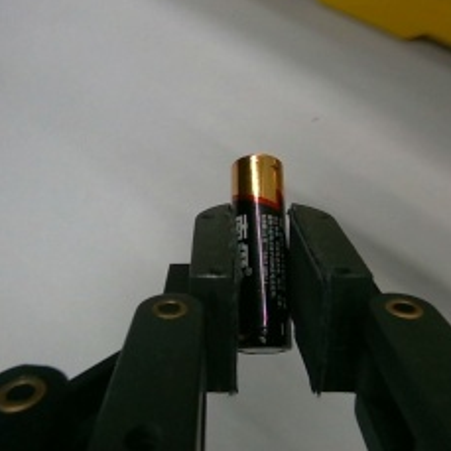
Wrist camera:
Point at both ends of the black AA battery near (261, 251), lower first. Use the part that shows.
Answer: (267, 351) and (255, 154)
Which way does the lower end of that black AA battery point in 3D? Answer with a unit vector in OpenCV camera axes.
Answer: (0.03, 0.94, -0.35)
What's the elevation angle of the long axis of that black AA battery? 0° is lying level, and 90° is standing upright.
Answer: 8°
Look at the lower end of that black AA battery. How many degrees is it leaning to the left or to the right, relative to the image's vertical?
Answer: Right by 3°
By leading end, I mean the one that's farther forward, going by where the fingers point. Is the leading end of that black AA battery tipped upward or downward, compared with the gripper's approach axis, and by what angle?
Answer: Up by 50°
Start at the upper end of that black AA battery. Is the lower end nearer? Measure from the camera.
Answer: Yes
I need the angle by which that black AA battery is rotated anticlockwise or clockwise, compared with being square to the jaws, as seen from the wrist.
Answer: Anticlockwise by 2°
